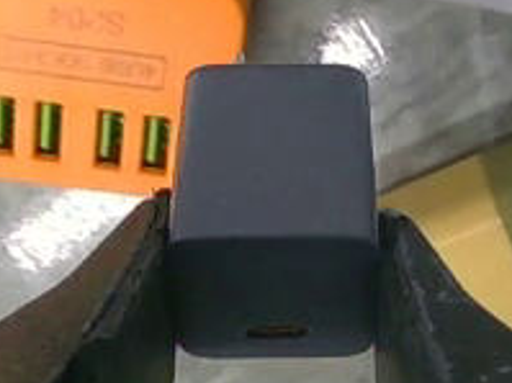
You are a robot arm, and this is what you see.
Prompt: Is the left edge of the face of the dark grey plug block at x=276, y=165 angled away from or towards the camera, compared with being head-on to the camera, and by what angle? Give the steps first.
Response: Normal (right, down, forward): [-0.04, -0.63, -0.77]
Result: 2 degrees away from the camera

